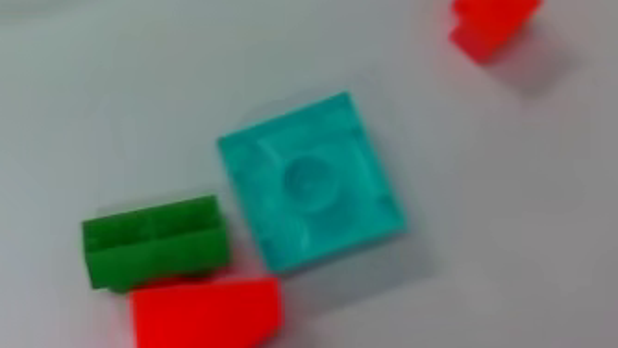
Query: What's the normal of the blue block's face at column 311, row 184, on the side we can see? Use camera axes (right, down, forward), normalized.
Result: x=0.06, y=-0.15, z=-0.99
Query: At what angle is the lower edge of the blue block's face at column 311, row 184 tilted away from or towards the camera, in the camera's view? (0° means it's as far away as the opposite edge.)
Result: 8° towards
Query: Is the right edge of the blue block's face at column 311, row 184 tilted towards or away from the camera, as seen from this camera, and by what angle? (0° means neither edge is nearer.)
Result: 4° away
